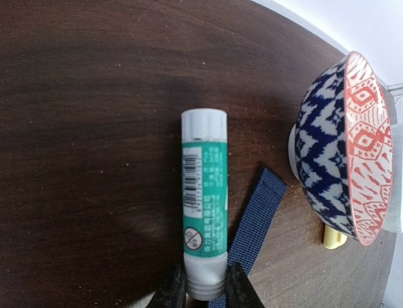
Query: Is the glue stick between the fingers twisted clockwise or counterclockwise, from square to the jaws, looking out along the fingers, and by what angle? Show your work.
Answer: Ends: upper (202, 108); lower (206, 300)
Axis, lower to upper (right, down, forward): (-0.02, -1.00, 0.02)
Fingers: (0.02, -0.38, 0.92)
Result: CCW by 2°
